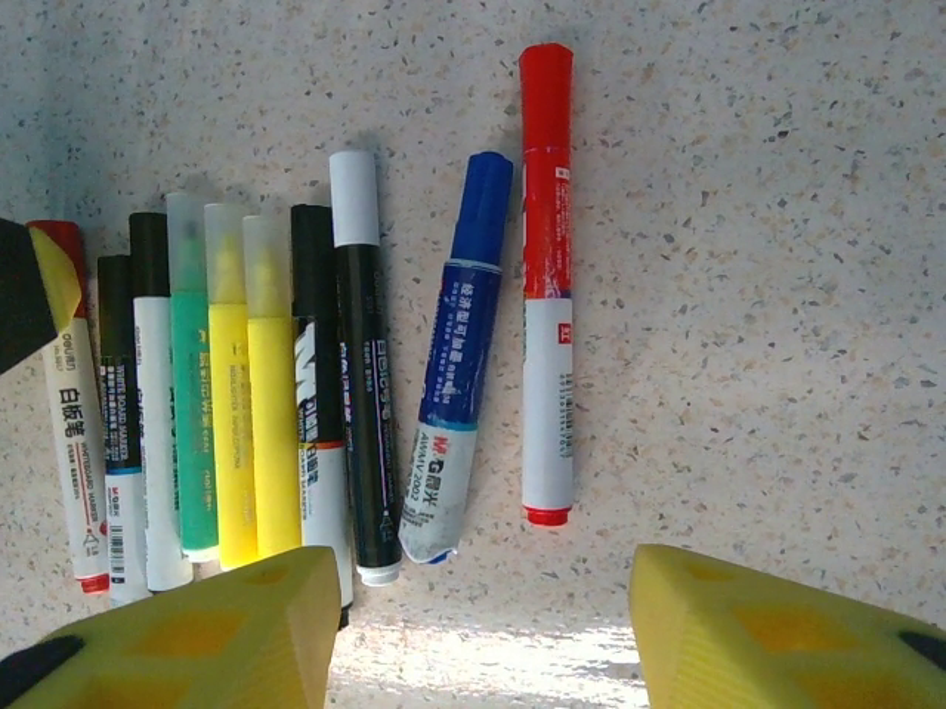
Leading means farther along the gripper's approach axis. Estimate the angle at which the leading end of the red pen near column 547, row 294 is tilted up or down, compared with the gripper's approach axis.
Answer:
65 deg up
